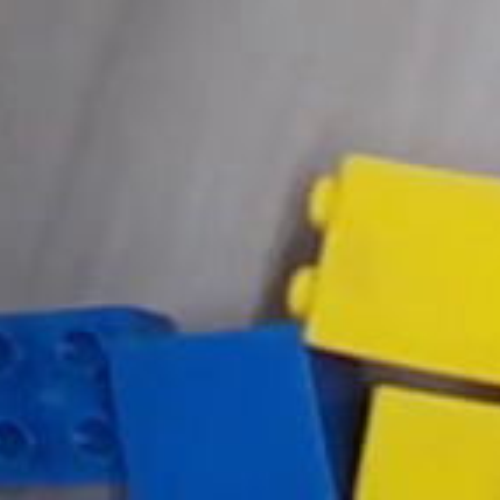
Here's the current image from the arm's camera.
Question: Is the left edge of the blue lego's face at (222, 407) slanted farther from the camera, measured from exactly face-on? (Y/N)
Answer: Y

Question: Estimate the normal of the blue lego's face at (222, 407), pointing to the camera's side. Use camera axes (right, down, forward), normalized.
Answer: x=-0.35, y=-0.10, z=-0.93

